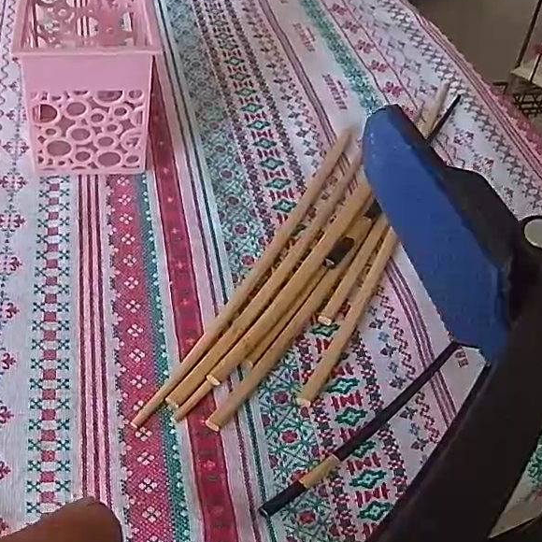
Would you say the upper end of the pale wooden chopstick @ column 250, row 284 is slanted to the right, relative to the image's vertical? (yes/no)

yes

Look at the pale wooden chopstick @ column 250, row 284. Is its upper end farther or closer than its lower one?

farther

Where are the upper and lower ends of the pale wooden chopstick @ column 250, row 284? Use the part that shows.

column 351, row 128 and column 133, row 426

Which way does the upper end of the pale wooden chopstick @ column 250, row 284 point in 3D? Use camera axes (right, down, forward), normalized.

[0.46, -0.71, 0.53]

